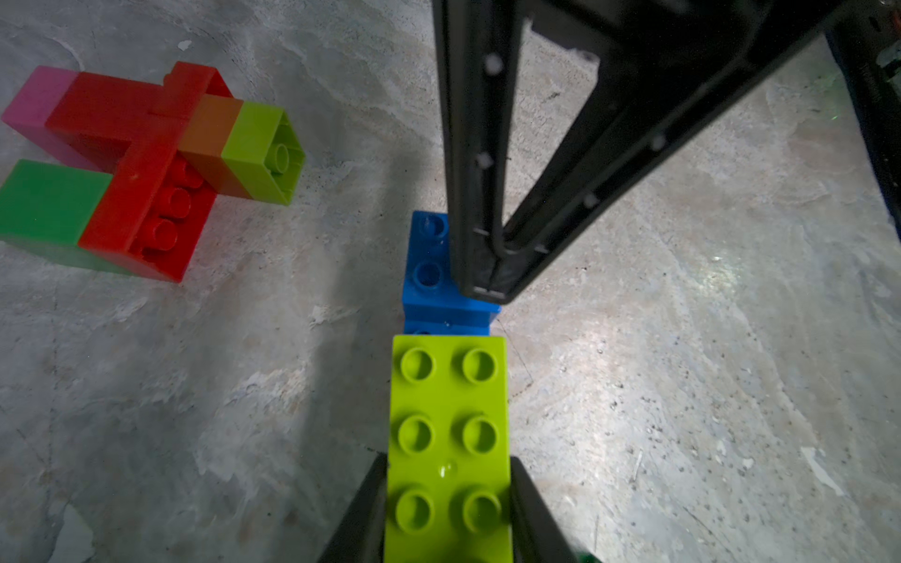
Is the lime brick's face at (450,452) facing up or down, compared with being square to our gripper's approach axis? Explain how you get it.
Normal (right, down, forward): [0.04, -0.29, -0.96]
Fingers: [-0.02, -0.44, 0.90]
Result: up
